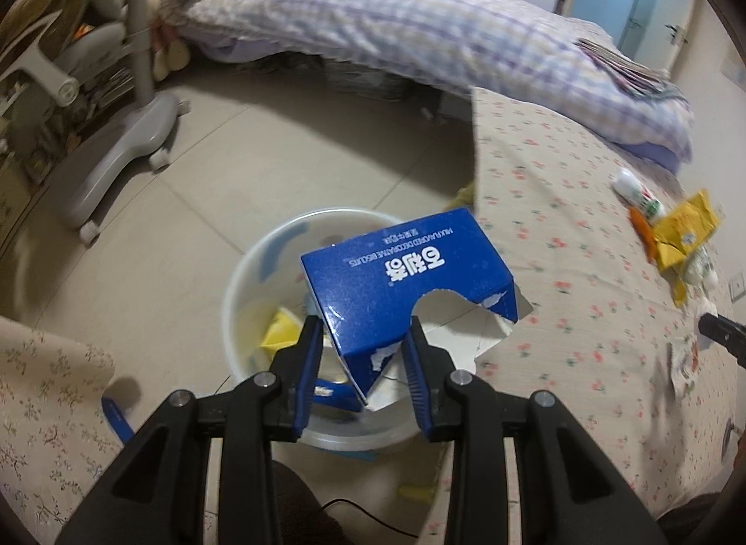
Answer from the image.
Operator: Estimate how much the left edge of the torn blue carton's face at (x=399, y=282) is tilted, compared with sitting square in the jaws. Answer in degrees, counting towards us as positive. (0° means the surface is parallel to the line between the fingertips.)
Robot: 3
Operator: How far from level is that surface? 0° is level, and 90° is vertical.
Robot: 1 degree.
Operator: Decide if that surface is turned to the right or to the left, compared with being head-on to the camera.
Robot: To the right.
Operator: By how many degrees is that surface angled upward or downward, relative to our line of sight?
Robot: 24 degrees upward.
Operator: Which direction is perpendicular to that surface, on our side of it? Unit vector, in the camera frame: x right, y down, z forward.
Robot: (0.10, -0.43, -0.90)
